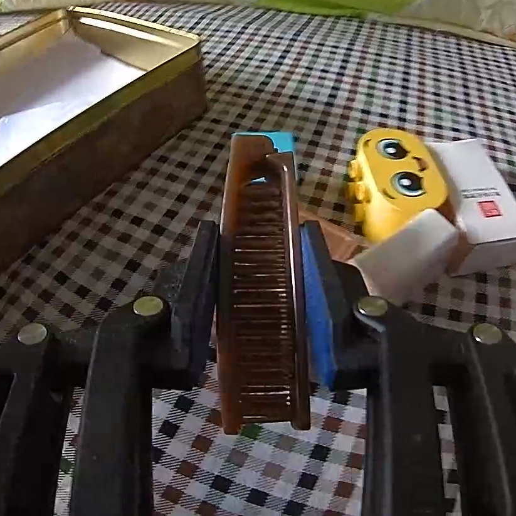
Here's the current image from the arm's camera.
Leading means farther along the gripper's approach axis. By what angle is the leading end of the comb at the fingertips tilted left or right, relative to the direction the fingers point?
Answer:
Left by 3 degrees
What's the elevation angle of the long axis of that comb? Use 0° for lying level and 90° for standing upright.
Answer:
14 degrees
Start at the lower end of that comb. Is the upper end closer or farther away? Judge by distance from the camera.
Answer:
Farther away
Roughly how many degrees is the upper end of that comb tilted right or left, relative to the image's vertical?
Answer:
Left by 3 degrees
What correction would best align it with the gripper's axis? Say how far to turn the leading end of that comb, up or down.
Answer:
Turn it down by 37 degrees
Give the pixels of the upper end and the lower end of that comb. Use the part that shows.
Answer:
(255, 131) and (269, 433)
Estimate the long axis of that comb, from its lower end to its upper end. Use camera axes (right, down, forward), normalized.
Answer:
(-0.04, -0.94, 0.34)
